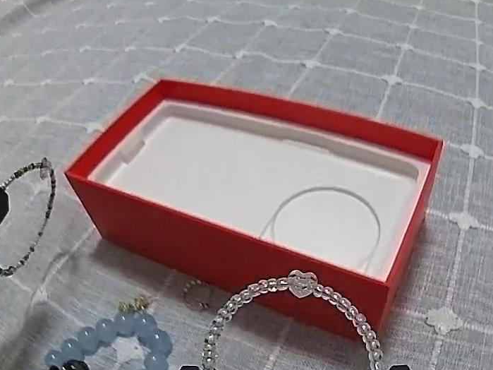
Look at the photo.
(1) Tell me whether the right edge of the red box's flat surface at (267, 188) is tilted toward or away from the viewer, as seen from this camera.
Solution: toward
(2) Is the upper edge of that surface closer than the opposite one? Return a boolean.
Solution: false
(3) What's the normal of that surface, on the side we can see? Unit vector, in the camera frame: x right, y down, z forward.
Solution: [-0.15, -0.66, -0.73]
